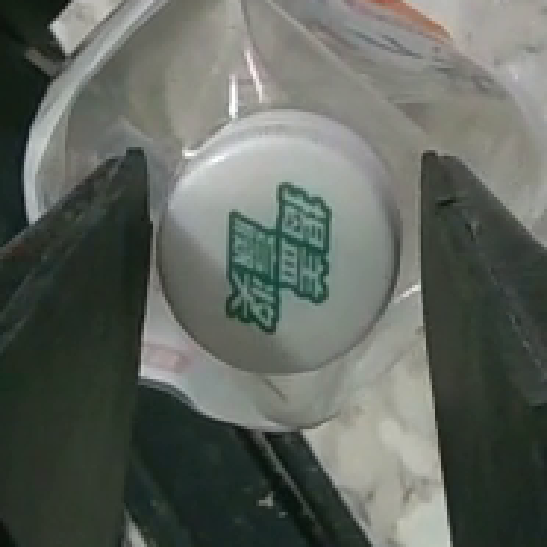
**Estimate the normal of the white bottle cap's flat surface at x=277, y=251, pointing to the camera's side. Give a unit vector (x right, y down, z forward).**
[-0.02, 0.22, -0.97]

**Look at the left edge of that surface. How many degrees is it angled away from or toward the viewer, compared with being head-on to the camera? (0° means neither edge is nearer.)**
1° away from the viewer

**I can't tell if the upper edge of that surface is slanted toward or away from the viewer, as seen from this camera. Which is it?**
Toward the viewer

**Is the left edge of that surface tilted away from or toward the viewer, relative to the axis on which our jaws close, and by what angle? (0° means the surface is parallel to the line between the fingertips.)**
2° toward the viewer

